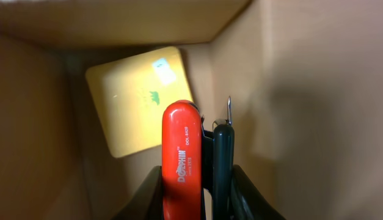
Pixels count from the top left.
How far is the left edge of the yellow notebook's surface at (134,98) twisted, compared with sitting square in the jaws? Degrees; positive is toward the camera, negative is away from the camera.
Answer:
7
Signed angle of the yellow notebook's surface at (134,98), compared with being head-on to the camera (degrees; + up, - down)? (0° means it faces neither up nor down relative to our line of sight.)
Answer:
-2
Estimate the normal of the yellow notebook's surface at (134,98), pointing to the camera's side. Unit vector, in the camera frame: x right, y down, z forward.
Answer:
[0.10, 0.09, -0.99]
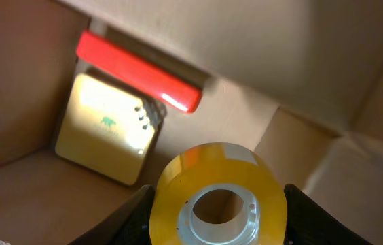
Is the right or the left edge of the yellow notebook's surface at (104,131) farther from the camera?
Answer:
the left edge
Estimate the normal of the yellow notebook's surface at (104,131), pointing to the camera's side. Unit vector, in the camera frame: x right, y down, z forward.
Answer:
[-0.13, 0.21, -0.97]
